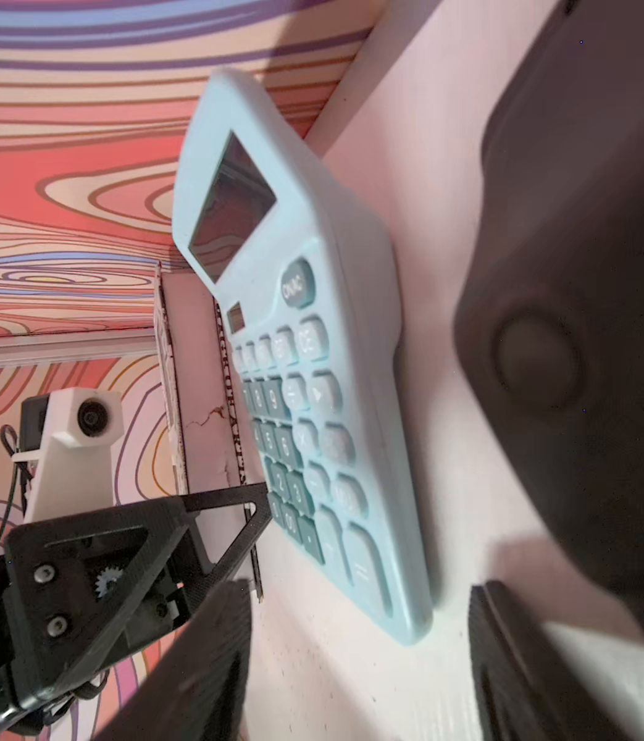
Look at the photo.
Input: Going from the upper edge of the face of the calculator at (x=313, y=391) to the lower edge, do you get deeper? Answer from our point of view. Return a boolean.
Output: true
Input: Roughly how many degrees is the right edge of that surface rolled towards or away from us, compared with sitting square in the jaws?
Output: 54 deg towards
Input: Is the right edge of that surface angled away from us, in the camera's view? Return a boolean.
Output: false
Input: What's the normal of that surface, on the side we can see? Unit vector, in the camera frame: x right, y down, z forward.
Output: (-0.87, 0.27, -0.42)
